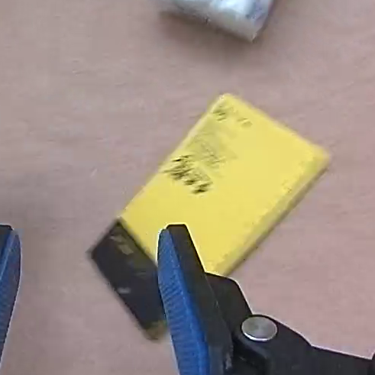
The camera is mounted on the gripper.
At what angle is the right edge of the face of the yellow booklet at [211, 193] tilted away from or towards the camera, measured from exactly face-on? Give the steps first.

Normal (right, down, forward): [-0.39, -0.11, -0.91]
Result: 20 deg towards

